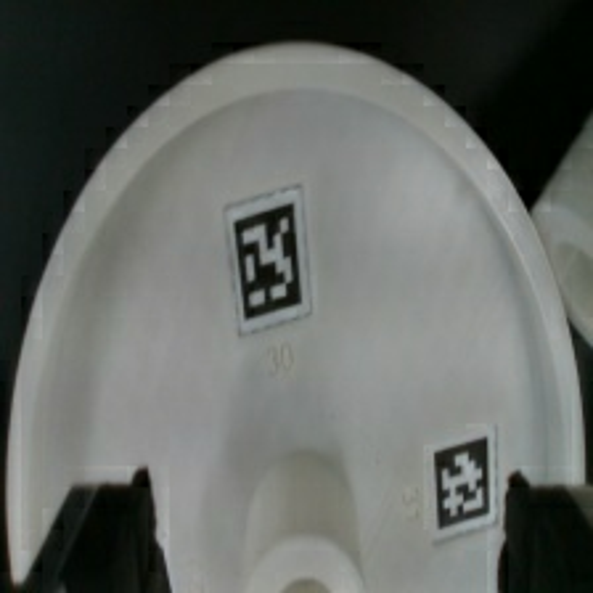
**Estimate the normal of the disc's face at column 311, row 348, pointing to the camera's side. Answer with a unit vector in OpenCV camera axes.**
(0.05, 0.34, -0.94)

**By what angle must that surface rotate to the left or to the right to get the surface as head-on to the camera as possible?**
turn it left by 5 degrees

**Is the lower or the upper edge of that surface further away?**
lower

